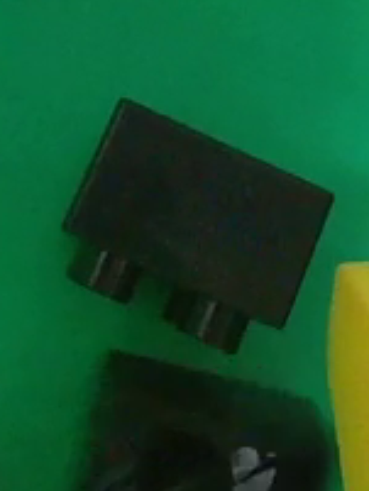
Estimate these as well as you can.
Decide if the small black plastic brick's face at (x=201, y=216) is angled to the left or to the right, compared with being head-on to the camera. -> Right.
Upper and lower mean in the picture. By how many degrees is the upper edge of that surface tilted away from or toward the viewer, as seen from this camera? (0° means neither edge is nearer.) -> Away by 4 degrees.
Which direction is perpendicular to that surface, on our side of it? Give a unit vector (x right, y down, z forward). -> [0.13, -0.04, -0.99]
